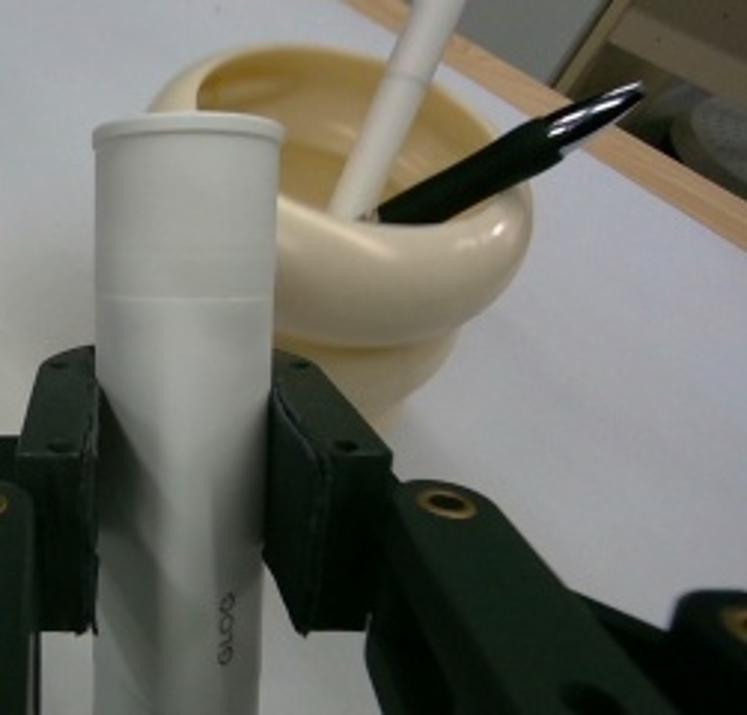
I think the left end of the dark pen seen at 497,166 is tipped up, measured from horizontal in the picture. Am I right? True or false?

false

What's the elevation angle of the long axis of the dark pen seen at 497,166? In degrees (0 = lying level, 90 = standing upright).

50 degrees

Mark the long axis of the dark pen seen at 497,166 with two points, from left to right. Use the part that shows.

381,228 and 643,88

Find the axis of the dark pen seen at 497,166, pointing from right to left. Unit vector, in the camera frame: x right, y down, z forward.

(-0.88, 0.40, 0.25)

